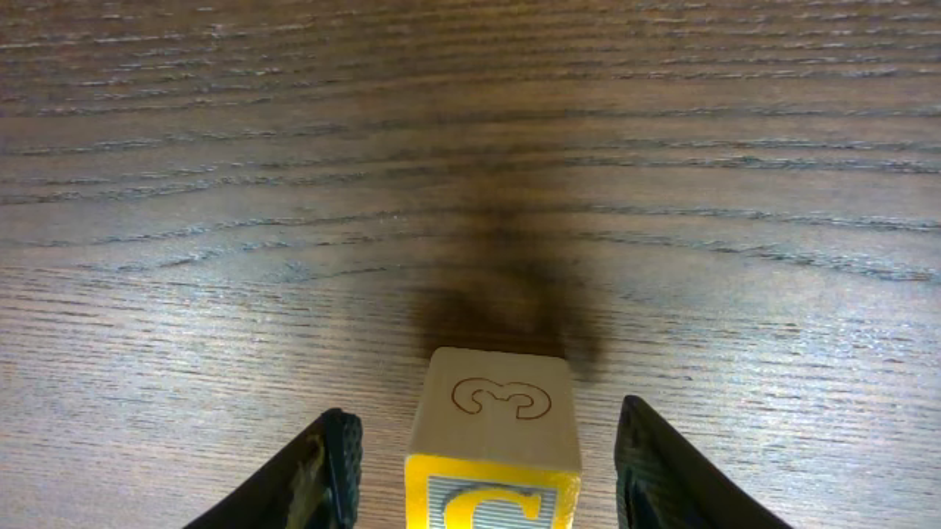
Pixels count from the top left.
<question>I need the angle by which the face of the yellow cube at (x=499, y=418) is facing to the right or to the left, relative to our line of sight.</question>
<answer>3 degrees right</answer>
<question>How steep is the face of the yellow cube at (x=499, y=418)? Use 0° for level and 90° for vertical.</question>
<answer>85 degrees</answer>
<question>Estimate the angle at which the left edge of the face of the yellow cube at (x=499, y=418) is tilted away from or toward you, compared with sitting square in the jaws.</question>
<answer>0 degrees</answer>
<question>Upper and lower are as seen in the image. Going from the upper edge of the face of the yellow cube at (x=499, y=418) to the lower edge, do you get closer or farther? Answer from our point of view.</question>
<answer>closer</answer>
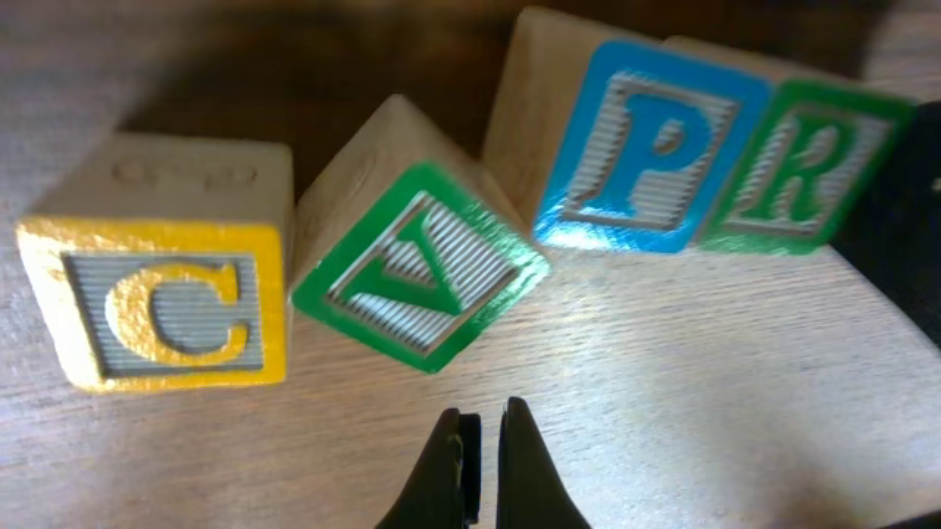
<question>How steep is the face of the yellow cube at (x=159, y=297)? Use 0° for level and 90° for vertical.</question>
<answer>1 degree</answer>
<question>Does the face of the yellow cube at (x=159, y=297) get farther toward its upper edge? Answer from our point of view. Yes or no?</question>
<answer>no</answer>
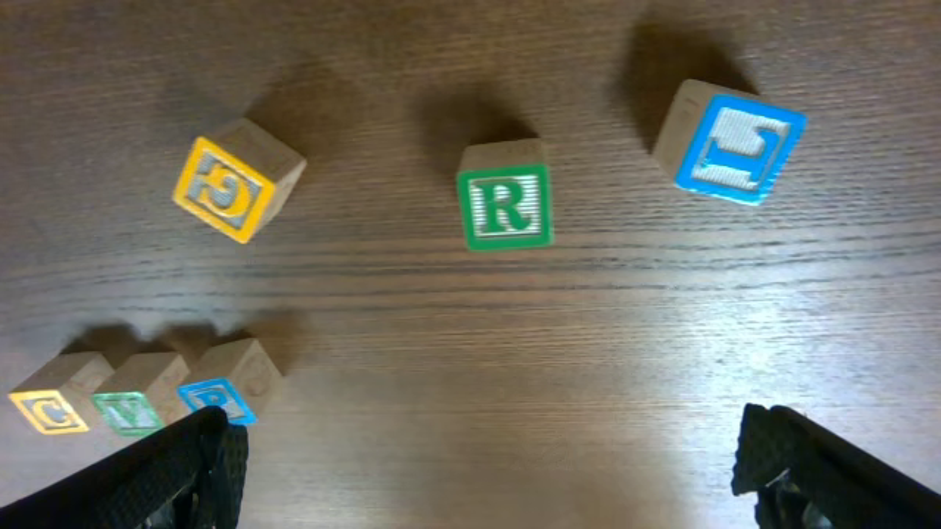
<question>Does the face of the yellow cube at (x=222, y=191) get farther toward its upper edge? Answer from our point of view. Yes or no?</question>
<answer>no</answer>
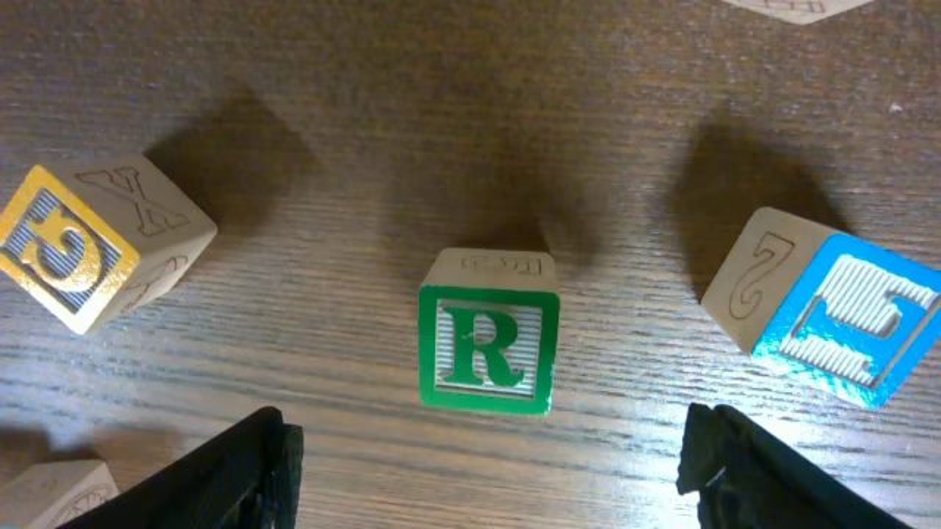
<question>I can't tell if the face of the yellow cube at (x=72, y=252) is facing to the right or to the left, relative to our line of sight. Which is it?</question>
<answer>left</answer>
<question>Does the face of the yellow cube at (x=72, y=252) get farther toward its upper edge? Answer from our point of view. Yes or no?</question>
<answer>no</answer>
